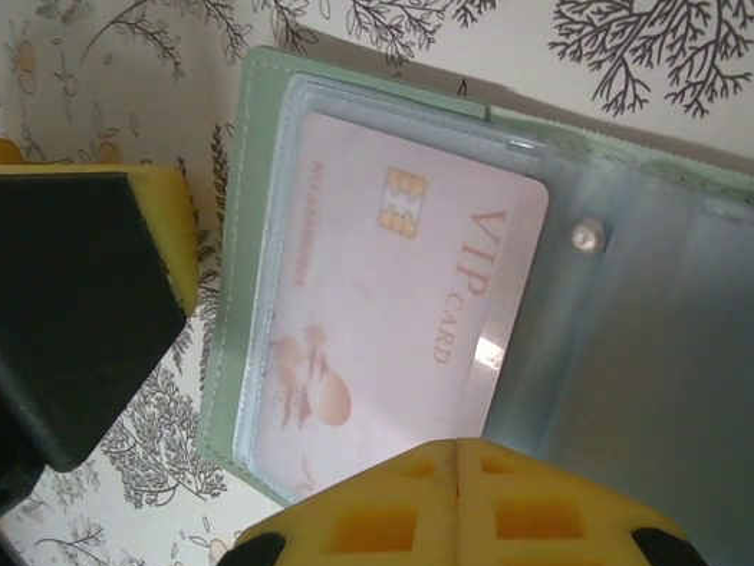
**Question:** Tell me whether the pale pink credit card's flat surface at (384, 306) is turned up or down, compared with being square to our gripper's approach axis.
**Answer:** up

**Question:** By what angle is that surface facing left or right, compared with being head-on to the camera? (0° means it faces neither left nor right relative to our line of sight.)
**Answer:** left by 37 degrees

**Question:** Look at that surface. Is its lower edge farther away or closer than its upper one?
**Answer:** farther away

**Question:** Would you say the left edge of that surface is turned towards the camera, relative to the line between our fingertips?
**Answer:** nope

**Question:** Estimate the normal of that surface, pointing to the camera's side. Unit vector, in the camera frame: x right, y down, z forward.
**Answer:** (-0.59, 0.22, -0.77)

